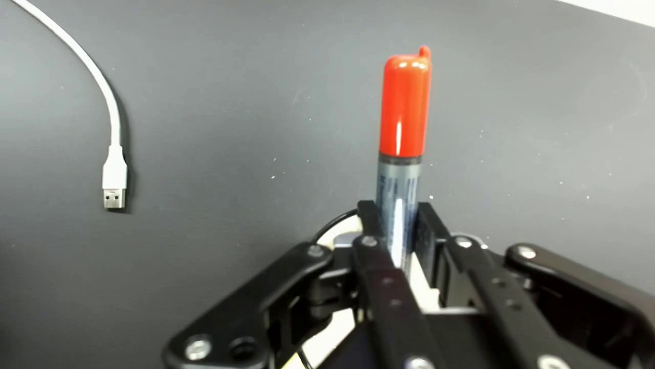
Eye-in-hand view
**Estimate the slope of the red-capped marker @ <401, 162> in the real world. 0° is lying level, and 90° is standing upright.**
30 degrees

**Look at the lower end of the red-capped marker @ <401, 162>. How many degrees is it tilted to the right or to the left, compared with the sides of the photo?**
to the left by 4 degrees

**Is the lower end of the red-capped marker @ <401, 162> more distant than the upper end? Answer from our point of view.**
yes

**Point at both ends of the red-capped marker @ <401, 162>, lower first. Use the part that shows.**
<392, 273> and <409, 46>

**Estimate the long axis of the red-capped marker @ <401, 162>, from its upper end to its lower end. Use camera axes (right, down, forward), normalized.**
(-0.01, 0.95, 0.31)

